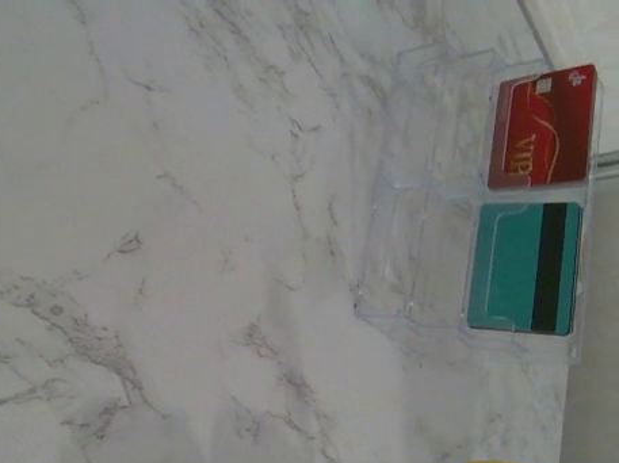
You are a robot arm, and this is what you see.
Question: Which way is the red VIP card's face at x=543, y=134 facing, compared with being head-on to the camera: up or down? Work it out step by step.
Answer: Normal (right, down, forward): x=-0.42, y=-0.46, z=-0.78
Result: Up

